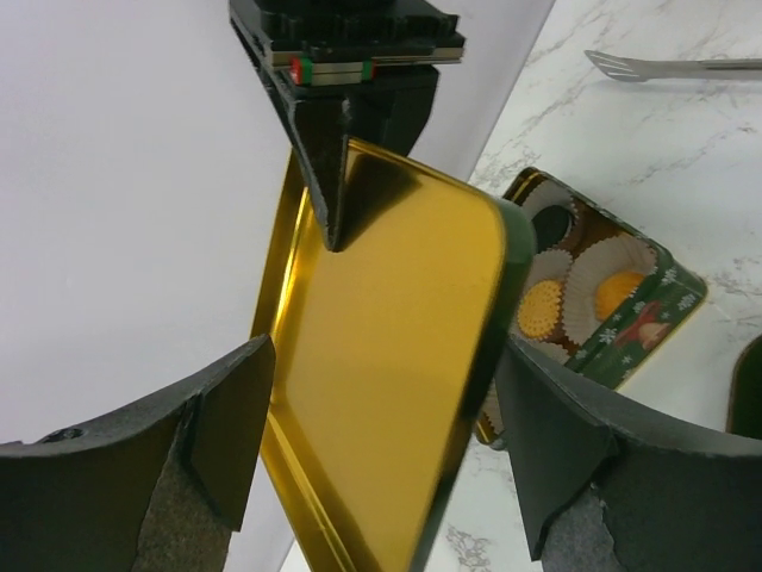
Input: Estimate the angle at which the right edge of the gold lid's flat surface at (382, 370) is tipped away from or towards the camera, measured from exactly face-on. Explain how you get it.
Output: Normal (right, down, forward): (-0.88, -0.08, -0.48)
Result: Towards the camera by 61°.
